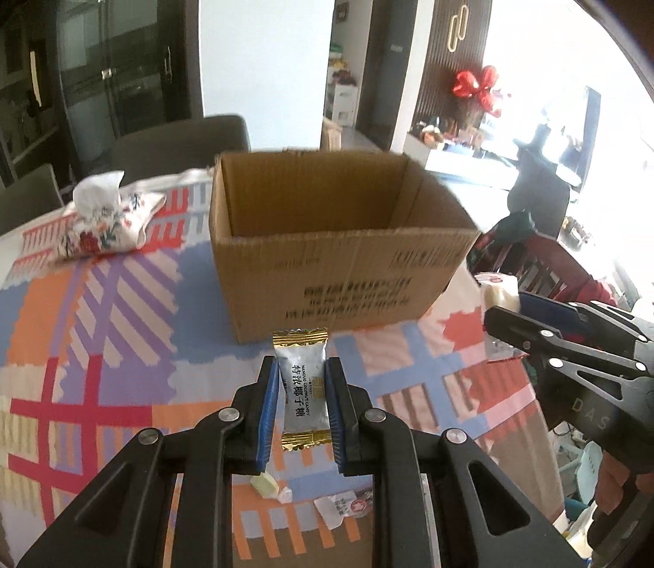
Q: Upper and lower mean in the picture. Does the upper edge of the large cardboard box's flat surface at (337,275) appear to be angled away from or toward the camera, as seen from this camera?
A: Toward the camera.
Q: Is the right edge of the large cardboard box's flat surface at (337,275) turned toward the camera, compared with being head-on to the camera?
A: No.
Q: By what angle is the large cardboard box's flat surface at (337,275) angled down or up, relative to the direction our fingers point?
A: 40 deg down.
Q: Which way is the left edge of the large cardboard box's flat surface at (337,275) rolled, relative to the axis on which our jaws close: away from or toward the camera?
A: Toward the camera.
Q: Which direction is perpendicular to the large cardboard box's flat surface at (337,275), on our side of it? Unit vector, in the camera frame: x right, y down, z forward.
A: (0.23, 0.78, -0.58)
